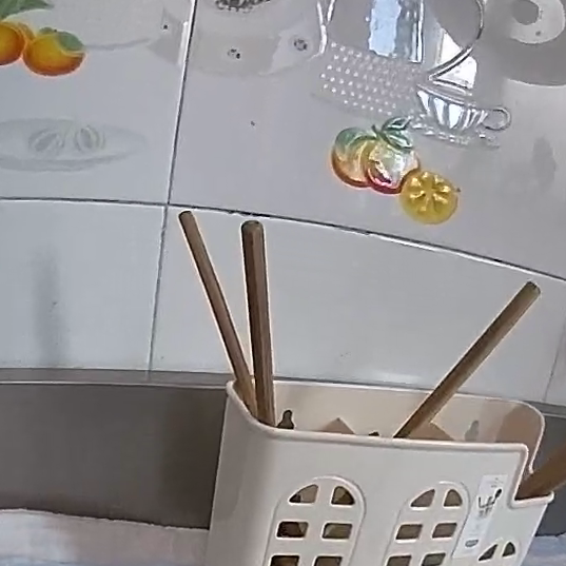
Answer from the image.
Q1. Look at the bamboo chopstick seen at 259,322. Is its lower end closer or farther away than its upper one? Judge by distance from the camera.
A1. Farther away.

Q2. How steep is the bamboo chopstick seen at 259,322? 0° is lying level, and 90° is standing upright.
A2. 66 degrees.

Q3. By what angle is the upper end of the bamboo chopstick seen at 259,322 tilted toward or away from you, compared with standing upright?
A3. 22 degrees toward me.

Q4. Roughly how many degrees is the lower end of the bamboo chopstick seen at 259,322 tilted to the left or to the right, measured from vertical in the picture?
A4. 4 degrees to the right.

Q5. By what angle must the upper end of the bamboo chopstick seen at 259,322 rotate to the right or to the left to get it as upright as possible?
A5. Turn it 12 degrees to the right.

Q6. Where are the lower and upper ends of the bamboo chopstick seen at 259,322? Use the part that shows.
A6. 267,425 and 251,219

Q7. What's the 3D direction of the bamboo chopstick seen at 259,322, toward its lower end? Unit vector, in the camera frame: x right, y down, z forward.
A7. (0.04, 0.86, 0.51)

